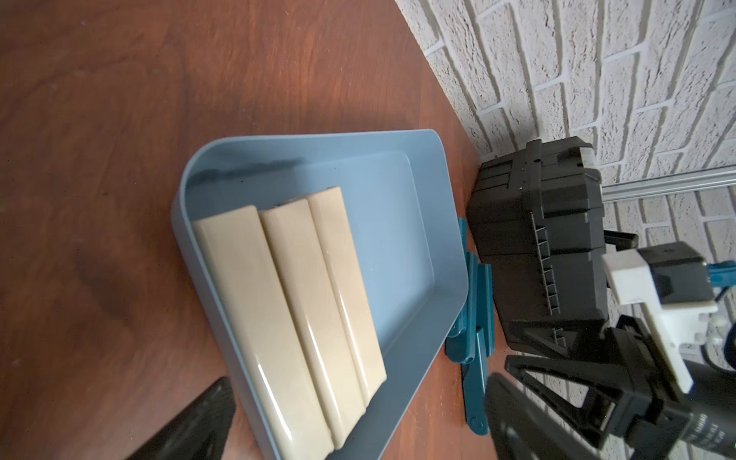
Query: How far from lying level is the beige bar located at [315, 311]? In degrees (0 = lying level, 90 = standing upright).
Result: 2°
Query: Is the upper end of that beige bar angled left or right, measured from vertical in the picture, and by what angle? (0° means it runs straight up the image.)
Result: left by 18°
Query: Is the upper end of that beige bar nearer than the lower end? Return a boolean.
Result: true
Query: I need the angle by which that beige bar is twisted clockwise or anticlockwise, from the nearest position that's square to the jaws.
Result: anticlockwise by 15°
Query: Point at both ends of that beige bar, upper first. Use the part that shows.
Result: [281, 204] and [355, 438]
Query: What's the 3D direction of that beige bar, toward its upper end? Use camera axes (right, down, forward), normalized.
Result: [-0.25, -0.94, -0.22]
